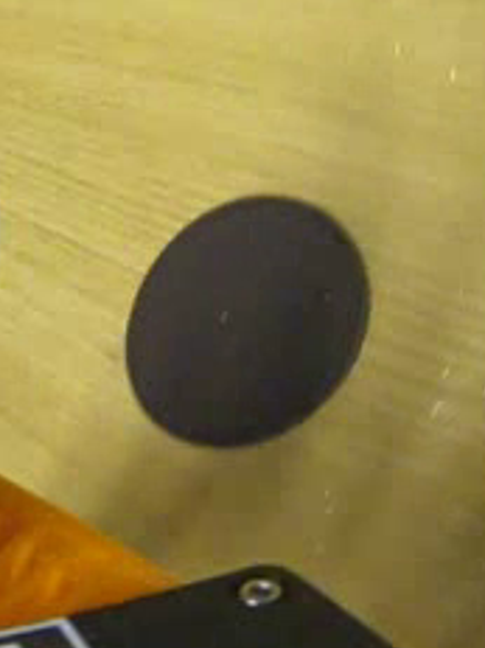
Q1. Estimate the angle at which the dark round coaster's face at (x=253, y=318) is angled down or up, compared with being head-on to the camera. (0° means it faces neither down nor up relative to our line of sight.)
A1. 9 deg up

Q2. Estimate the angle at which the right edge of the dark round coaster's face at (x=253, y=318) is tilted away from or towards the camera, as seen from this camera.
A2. 27 deg towards

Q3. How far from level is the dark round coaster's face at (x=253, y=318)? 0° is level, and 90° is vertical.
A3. 1 deg

